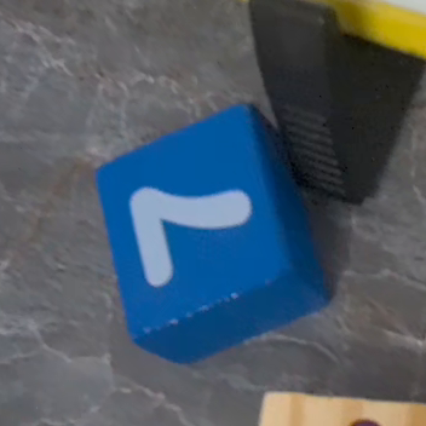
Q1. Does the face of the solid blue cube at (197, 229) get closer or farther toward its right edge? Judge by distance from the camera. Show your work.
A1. Normal (right, down, forward): x=-0.47, y=-0.38, z=-0.79
Result: closer

